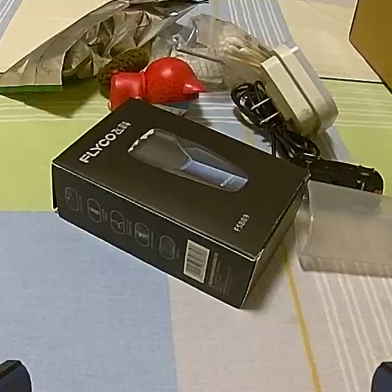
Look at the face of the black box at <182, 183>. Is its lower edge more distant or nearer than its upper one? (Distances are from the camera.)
nearer
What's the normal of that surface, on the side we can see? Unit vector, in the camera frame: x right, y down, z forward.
x=0.08, y=-0.71, z=-0.70
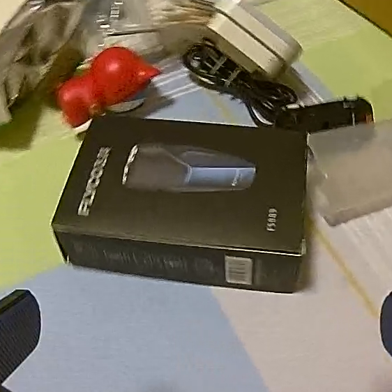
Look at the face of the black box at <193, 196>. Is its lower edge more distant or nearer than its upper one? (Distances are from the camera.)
nearer
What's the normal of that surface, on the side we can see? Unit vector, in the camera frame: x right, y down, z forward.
x=-0.08, y=-0.56, z=-0.82
